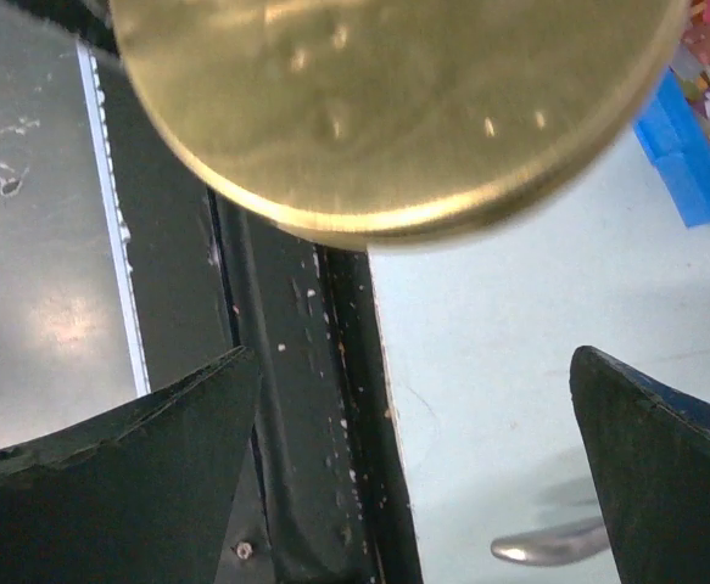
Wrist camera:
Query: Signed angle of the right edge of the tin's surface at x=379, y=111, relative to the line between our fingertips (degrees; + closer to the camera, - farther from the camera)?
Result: 12
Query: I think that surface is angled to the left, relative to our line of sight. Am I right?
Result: yes
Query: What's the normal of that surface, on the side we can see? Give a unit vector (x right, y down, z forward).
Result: (-0.33, 0.08, -0.94)
